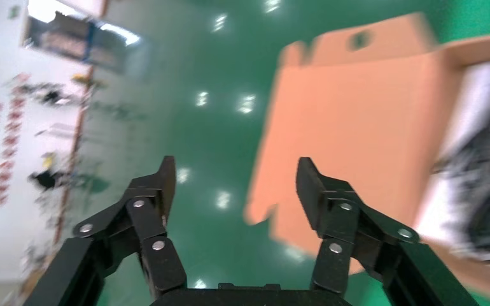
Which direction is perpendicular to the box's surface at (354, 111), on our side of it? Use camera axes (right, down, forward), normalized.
(-0.72, -0.14, -0.68)

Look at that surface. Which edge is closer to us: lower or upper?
Lower

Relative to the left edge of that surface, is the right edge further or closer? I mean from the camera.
Closer

